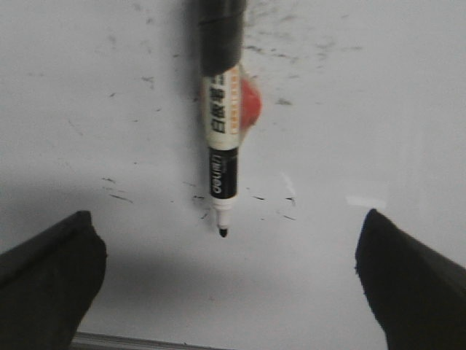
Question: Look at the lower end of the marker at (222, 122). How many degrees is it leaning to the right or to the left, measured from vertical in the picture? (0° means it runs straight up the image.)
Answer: 1° to the right.

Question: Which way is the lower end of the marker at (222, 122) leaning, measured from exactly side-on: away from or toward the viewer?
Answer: Away from the viewer.

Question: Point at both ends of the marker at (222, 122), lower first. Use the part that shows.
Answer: (224, 236) and (220, 0)

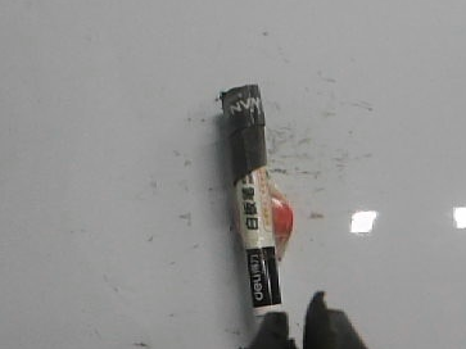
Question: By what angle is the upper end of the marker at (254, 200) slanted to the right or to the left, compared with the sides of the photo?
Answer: 7° to the left.

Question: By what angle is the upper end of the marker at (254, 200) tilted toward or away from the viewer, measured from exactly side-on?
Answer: 6° away from the viewer.

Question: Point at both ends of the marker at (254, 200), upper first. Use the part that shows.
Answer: (240, 85) and (267, 314)

